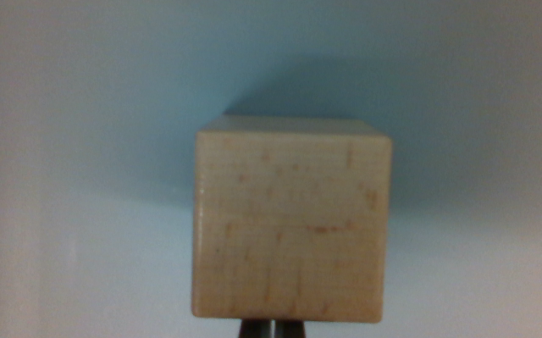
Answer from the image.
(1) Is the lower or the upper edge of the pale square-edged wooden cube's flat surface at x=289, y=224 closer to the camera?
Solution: upper
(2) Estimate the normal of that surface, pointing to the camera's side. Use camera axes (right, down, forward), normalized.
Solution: (-0.02, 0.17, -0.99)
